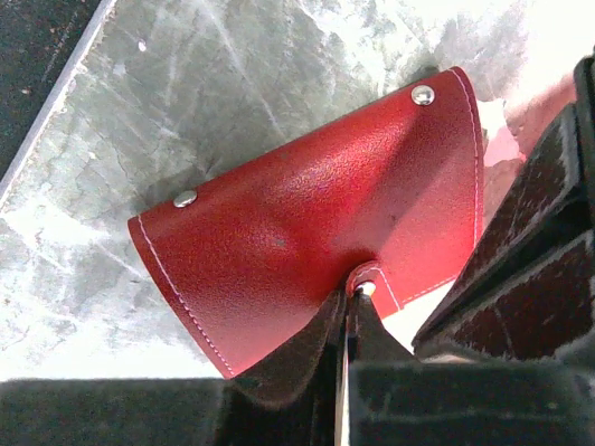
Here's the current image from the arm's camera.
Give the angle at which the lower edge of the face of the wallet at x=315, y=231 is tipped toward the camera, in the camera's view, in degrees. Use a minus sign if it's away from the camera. -28
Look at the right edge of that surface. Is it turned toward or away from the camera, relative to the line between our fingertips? away from the camera
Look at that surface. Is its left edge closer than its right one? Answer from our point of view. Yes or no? yes
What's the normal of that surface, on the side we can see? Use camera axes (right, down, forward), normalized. [0.25, 0.43, -0.87]
